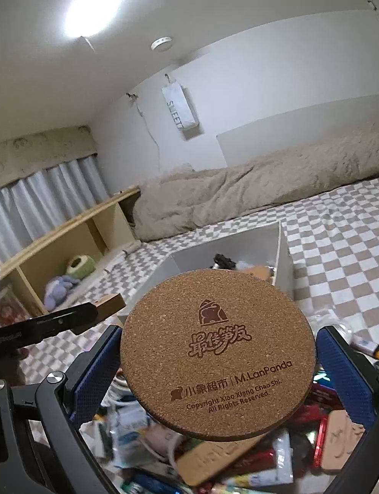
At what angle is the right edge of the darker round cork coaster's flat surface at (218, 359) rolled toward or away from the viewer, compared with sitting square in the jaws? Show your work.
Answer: Normal (right, down, forward): [-0.03, -0.71, -0.70]
Line between the fingertips: [0.99, 0.00, -0.14]
Result: away by 4°
